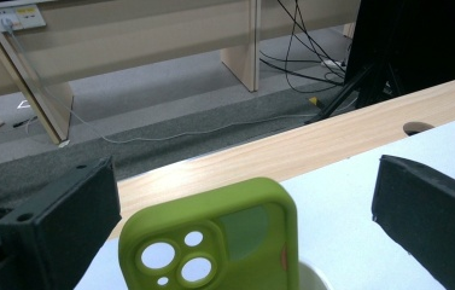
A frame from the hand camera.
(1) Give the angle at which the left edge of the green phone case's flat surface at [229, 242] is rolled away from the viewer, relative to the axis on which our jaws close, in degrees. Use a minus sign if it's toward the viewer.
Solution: -17
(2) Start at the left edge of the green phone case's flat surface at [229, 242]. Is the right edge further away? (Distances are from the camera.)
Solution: yes
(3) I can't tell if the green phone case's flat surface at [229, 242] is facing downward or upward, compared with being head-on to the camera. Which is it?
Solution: down
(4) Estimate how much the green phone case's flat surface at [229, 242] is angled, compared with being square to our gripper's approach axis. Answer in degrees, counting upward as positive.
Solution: -2
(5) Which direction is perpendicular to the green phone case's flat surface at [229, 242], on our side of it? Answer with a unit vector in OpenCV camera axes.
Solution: (0.31, 0.32, -0.90)
